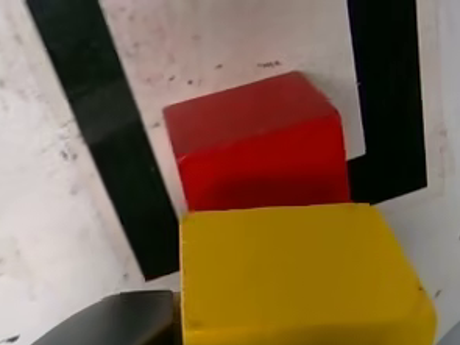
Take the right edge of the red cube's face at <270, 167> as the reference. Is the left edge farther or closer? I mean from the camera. closer
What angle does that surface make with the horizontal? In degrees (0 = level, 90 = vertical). 7°
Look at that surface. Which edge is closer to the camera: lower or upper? the upper edge
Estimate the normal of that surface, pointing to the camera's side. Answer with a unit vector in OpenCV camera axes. (0.12, 0.28, -0.95)
